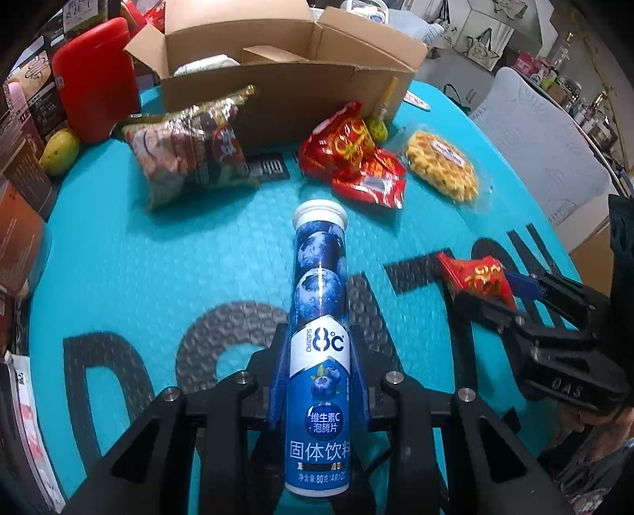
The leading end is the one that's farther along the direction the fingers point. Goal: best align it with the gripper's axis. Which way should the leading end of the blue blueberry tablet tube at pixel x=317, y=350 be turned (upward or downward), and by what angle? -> turn it 45 degrees down
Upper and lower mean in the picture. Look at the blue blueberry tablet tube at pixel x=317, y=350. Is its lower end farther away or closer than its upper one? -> closer
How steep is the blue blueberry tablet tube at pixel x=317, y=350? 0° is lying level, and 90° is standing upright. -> 3 degrees
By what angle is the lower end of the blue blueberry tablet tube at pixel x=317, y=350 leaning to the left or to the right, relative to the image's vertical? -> 1 degree left
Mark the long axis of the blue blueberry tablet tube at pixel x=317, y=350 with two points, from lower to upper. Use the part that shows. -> x=314, y=496 and x=320, y=200
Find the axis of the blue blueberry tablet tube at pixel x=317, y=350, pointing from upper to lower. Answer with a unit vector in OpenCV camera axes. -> [-0.02, 0.85, -0.53]
